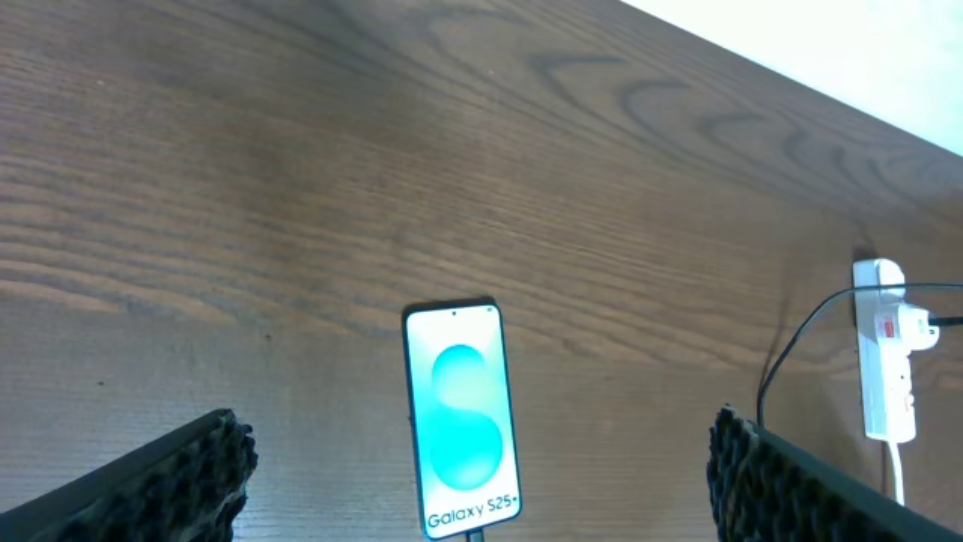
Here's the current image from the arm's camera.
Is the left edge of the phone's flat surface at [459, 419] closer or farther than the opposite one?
closer
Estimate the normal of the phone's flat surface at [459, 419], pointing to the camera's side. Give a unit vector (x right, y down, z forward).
[0.38, -0.13, -0.92]
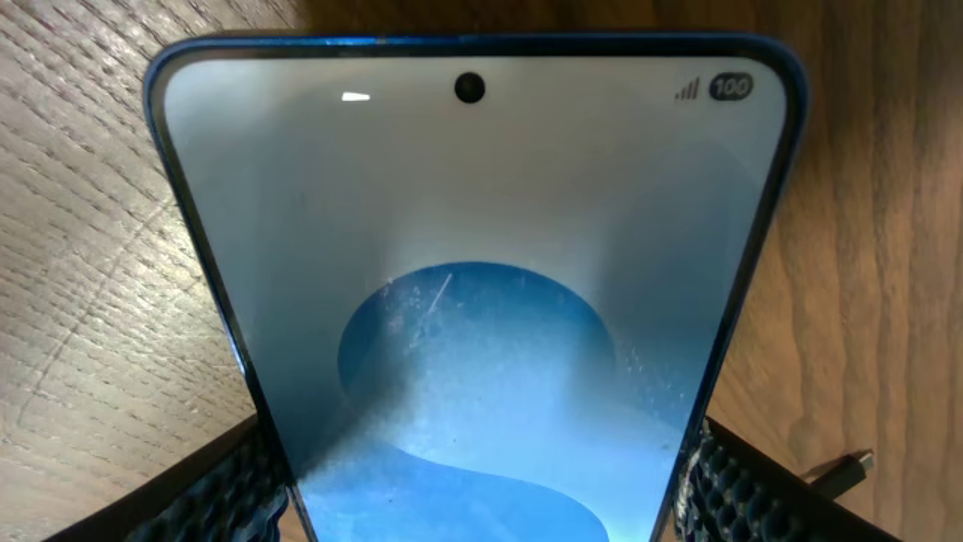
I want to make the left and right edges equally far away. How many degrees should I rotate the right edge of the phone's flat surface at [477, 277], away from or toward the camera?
turn it 4° away from the camera
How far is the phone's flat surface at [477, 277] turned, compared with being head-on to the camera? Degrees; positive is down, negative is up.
30
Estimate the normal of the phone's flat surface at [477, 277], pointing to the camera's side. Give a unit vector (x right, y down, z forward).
[-0.05, 0.49, -0.87]
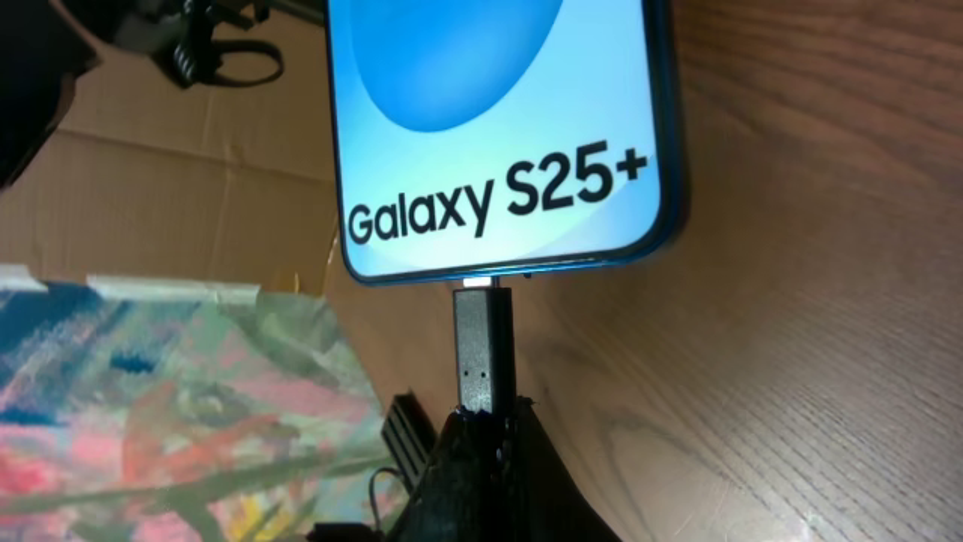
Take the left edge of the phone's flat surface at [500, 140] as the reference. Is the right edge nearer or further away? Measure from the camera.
nearer
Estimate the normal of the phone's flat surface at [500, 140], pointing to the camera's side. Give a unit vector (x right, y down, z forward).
[-0.51, 0.04, -0.86]
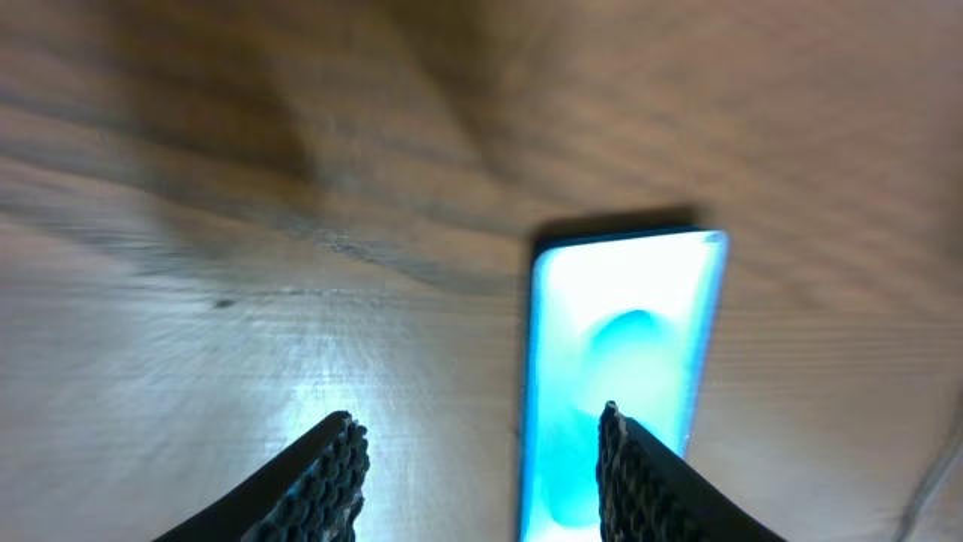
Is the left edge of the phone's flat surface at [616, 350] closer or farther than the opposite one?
closer
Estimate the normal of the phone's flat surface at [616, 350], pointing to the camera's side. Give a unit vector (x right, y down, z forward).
[0.35, 0.33, -0.88]
